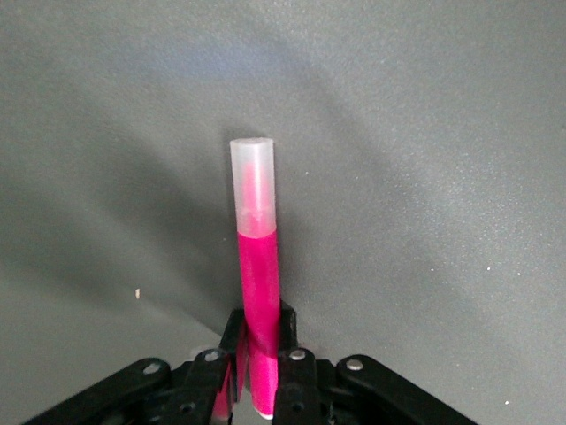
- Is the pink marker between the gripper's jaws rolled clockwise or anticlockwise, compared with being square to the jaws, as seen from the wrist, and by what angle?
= 0 degrees.
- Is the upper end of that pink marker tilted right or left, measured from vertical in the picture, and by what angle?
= 3 degrees left.
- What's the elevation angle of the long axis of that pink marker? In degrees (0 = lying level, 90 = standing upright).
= 4 degrees.
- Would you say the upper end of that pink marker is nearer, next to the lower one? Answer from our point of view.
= Yes.
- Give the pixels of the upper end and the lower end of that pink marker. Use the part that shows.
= [253, 138] and [267, 418]
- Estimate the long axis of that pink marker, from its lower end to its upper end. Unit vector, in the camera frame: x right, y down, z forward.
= [-0.02, -0.96, -0.28]
